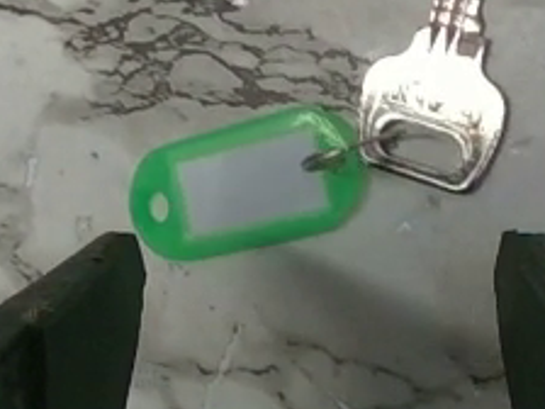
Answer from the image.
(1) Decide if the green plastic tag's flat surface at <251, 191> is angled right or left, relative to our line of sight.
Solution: Left
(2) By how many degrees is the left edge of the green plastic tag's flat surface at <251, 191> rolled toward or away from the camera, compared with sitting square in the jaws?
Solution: Away from the camera by 25°
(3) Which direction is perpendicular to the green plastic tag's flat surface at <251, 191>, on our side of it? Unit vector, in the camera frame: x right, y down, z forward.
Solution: (-0.48, 0.06, -0.87)
